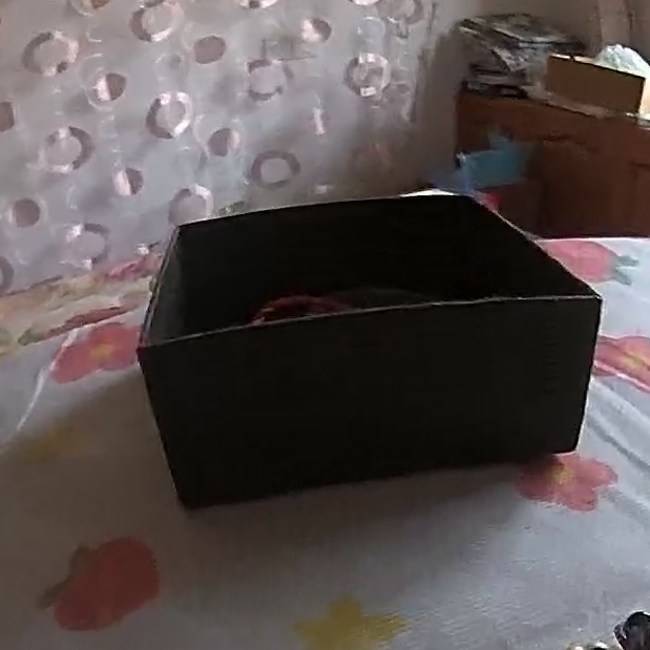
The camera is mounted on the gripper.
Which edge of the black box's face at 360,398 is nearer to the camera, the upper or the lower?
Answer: upper
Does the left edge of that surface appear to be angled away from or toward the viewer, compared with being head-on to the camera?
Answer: toward
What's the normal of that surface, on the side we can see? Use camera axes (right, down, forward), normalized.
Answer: (0.12, 0.43, -0.90)
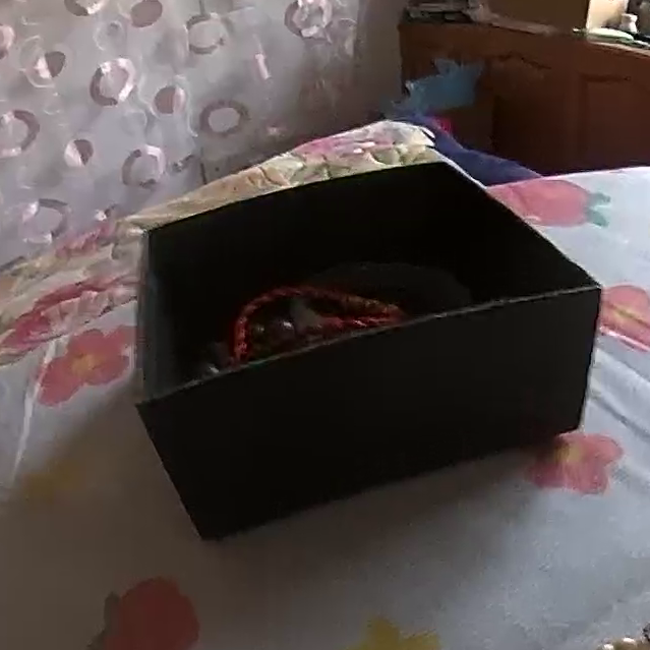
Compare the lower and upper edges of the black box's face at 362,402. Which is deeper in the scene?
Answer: lower
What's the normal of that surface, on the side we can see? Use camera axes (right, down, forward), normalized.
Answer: (0.22, 0.51, -0.83)
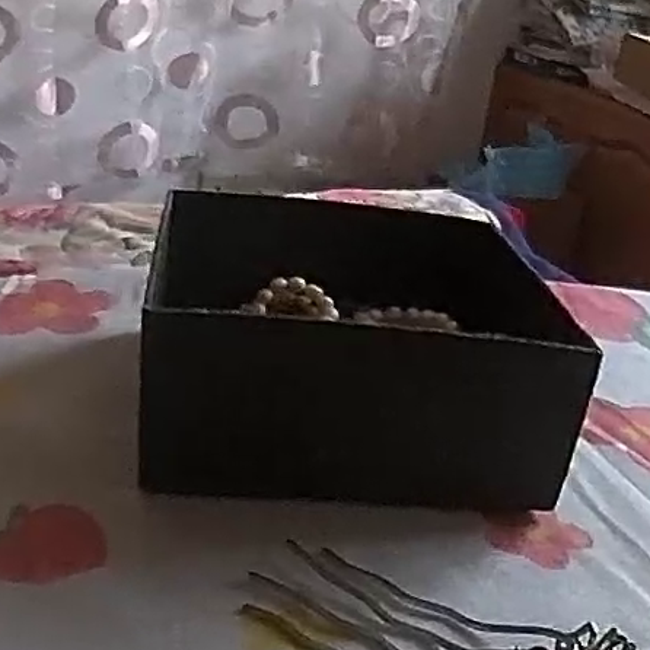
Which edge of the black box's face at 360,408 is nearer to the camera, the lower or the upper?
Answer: upper
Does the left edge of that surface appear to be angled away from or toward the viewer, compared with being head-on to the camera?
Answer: toward
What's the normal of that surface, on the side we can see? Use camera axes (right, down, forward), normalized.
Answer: (0.09, 0.42, -0.90)
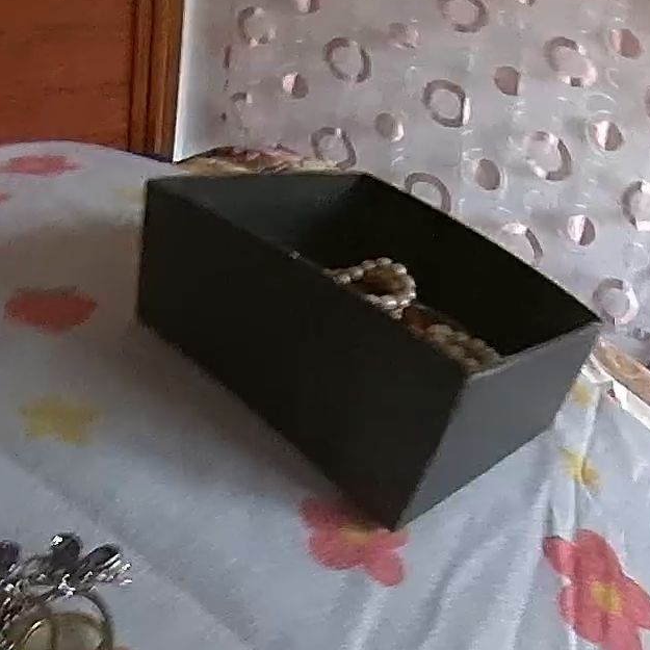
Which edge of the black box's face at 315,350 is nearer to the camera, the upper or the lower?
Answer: upper
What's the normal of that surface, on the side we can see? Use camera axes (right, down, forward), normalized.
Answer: (-0.64, 0.21, -0.74)
